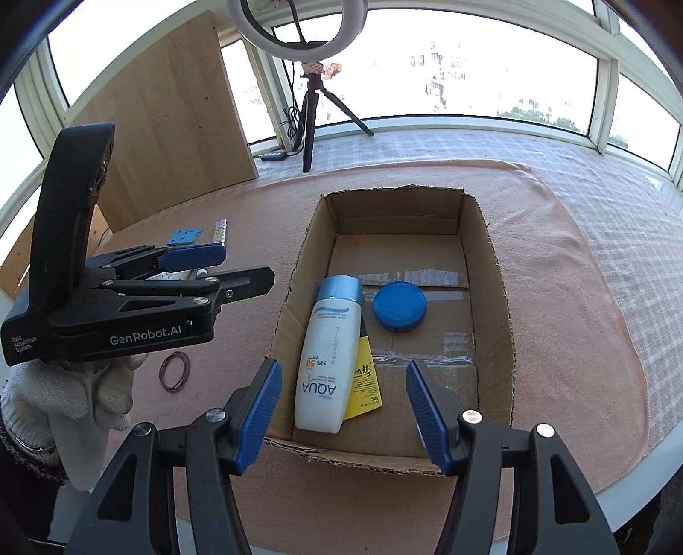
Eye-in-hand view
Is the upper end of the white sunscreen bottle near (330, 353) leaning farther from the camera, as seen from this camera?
Yes.
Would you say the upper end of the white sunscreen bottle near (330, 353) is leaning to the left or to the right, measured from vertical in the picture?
Right.
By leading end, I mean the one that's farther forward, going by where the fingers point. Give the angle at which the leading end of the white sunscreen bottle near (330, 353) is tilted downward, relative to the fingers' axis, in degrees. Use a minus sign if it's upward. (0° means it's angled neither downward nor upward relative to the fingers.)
-42
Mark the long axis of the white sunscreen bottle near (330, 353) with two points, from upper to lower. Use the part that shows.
(342, 274) and (318, 431)
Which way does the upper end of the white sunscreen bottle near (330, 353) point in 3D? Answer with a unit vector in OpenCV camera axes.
(0.13, -0.79, 0.60)
